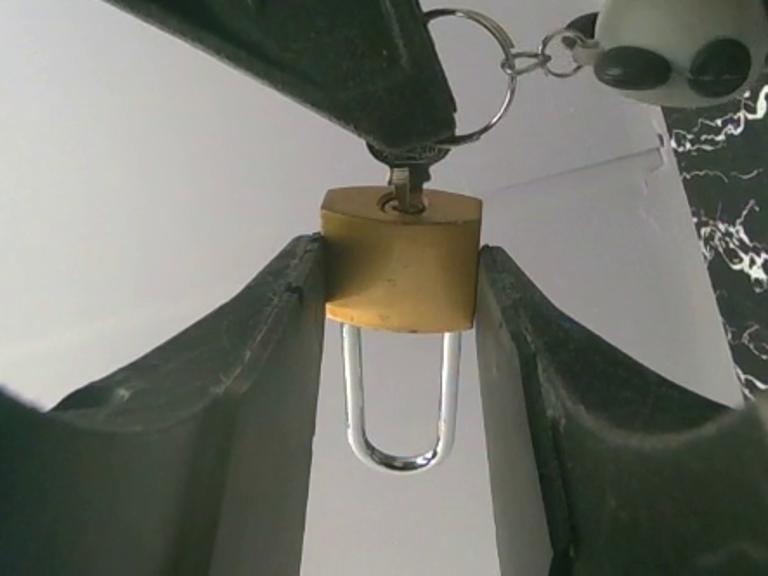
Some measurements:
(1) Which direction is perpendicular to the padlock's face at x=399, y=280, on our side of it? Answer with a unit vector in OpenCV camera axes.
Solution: [-0.11, 0.43, -0.90]
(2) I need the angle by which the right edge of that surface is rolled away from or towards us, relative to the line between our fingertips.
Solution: towards us by 4 deg
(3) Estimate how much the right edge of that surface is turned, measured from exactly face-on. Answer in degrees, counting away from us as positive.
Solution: -5
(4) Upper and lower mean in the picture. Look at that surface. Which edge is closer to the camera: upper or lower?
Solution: the upper edge
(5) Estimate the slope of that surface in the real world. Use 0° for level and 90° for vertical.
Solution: 73 deg
